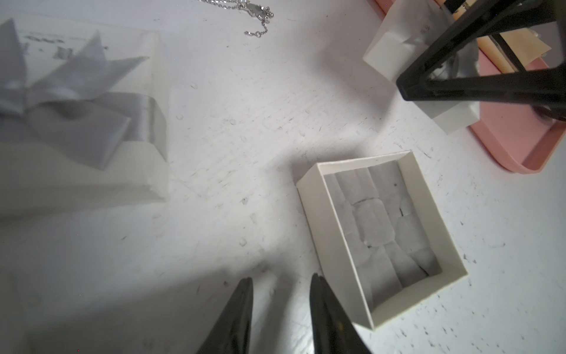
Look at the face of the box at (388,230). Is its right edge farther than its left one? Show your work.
Normal (right, down, forward): [0.27, -0.34, -0.90]
Result: yes

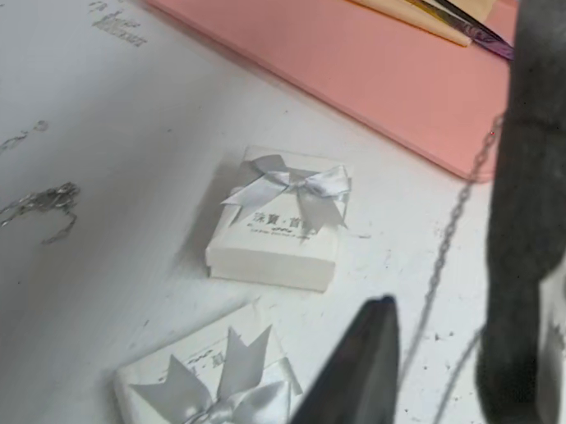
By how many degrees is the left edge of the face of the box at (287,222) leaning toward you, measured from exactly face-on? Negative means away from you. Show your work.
Normal (right, down, forward): [0.02, -0.48, -0.88]
Result: 1

